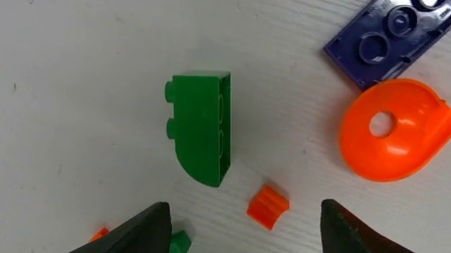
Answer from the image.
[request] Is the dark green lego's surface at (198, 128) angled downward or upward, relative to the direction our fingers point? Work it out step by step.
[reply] Normal (right, down, forward): x=-0.21, y=0.19, z=-0.96
Fingers: x=0.05, y=-0.71, z=0.70
Result: up
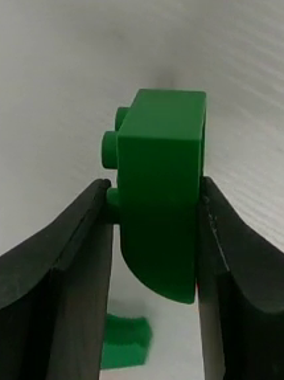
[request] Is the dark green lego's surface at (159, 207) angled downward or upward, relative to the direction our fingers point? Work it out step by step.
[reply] Normal (right, down, forward): x=-0.09, y=0.50, z=-0.86
Fingers: x=0.03, y=-0.84, z=0.54
Result: up
